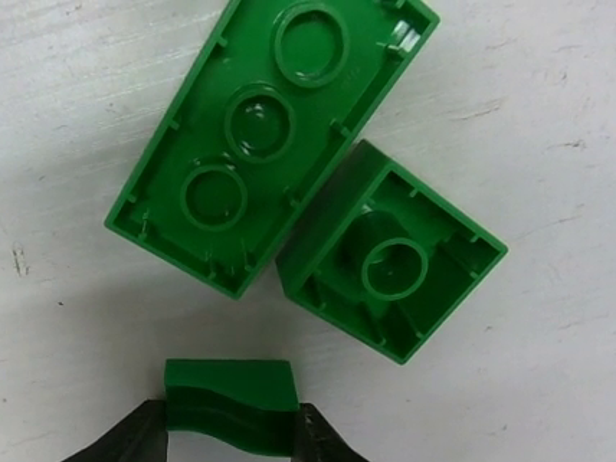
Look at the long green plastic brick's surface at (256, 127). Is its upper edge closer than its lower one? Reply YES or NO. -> YES
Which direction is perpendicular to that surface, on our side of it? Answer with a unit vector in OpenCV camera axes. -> x=0.20, y=0.36, z=-0.91
